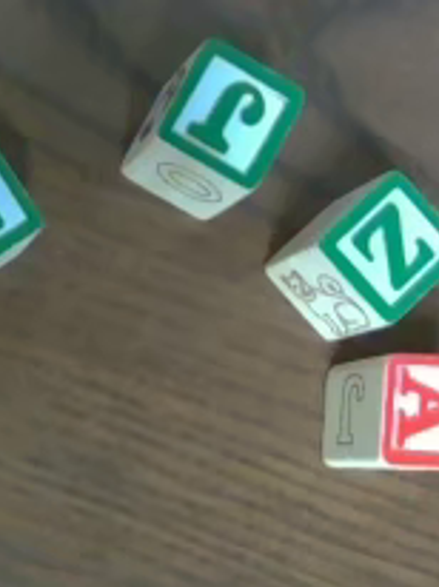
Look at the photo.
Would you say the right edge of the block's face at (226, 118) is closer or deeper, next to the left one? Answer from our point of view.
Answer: Deeper
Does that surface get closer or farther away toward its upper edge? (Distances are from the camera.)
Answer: Farther away
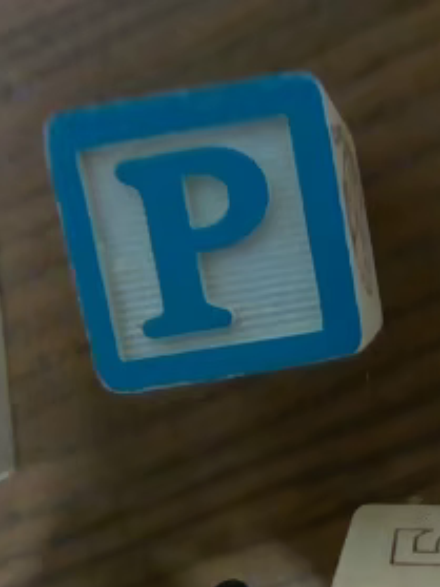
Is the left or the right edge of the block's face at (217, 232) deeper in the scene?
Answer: Left
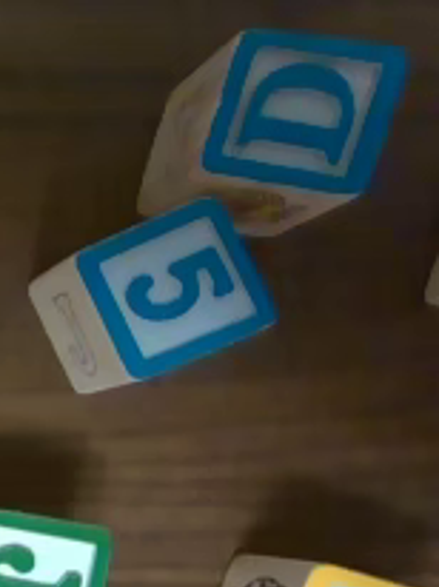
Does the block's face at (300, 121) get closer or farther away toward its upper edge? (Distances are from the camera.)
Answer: Farther away
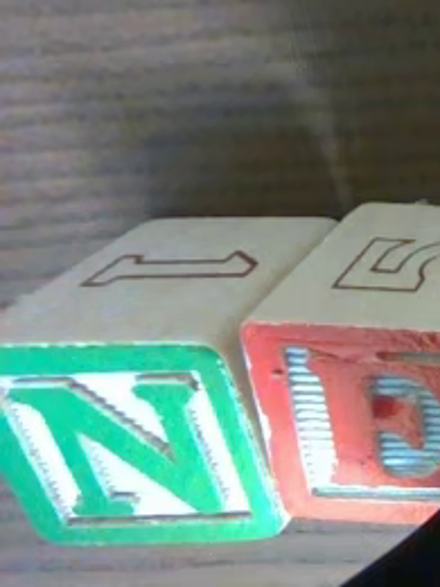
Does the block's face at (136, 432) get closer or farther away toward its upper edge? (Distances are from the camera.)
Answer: Closer
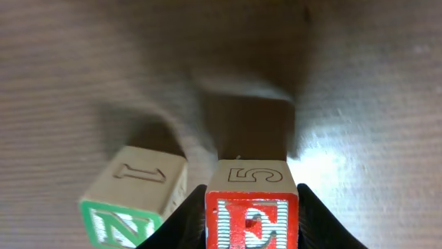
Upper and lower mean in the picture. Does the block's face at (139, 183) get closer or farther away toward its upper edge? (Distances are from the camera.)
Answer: Farther away
